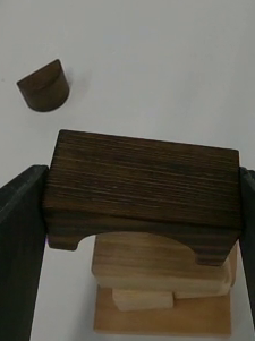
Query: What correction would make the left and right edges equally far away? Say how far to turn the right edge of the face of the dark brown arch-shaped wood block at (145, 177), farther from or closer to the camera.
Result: Turn it 5 deg closer to the camera.
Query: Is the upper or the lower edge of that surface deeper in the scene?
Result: Upper.
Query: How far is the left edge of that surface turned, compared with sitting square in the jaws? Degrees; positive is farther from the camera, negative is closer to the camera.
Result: -4
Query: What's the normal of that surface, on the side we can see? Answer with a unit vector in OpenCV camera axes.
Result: [0.04, -0.48, -0.88]
